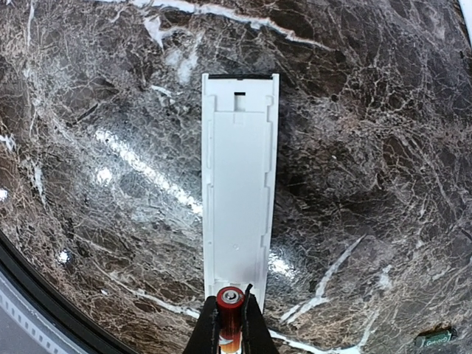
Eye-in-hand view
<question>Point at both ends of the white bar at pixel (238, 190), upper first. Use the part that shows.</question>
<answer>(242, 72) and (232, 308)</answer>
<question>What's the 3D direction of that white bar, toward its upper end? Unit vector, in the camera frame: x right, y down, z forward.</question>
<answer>[0.04, -0.97, -0.23]</answer>
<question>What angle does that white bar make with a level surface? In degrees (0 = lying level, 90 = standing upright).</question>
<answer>1°</answer>
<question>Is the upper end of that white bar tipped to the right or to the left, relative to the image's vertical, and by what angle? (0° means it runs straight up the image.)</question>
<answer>right by 3°</answer>
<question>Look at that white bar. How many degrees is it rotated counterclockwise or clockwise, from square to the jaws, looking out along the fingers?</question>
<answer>CW by 2°</answer>
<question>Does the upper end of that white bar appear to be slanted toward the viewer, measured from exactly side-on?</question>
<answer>yep</answer>
